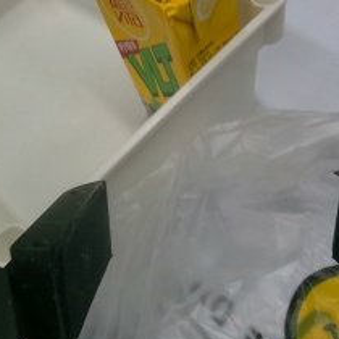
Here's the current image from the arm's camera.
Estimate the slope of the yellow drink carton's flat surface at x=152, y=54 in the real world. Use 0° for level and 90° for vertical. 85°
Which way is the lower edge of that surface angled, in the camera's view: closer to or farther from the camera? farther
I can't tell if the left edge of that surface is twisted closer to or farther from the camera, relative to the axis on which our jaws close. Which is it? farther
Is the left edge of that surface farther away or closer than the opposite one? farther away
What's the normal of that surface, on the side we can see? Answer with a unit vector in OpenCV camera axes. (-0.66, 0.69, -0.29)
